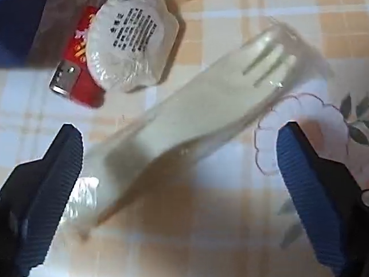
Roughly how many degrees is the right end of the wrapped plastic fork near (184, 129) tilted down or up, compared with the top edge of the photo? 36° up
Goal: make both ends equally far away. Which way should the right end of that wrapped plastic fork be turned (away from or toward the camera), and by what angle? turn it 3° away from the camera
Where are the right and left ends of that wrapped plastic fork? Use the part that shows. (306, 34) and (57, 215)
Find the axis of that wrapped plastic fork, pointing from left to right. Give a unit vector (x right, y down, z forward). (0.80, -0.59, -0.06)
